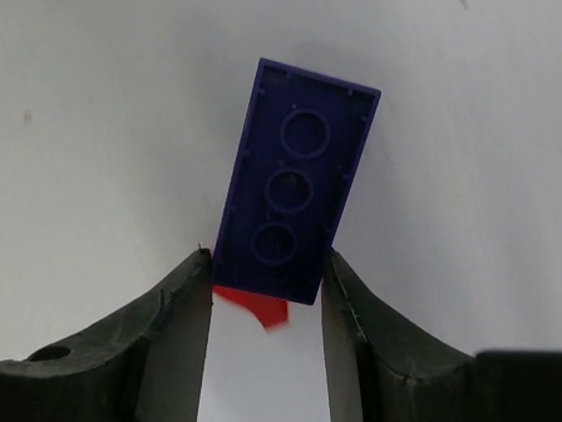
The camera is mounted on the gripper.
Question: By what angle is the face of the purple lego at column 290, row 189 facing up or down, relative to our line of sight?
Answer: Down by 18°

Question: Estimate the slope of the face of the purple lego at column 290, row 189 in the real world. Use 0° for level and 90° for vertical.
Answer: 7°

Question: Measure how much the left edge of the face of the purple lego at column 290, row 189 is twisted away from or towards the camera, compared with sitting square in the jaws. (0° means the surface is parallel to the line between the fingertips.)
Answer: Towards the camera by 2°

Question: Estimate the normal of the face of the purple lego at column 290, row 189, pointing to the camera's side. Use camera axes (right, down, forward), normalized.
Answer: [0.02, 0.35, -0.94]

